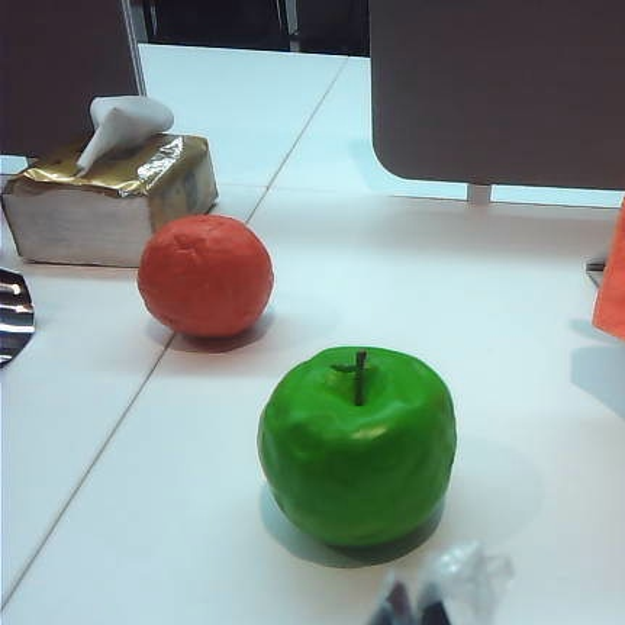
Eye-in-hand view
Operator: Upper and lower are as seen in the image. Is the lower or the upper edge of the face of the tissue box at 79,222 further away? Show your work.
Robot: Normal (right, down, forward): (-0.19, 0.48, -0.85)
Result: Lower.
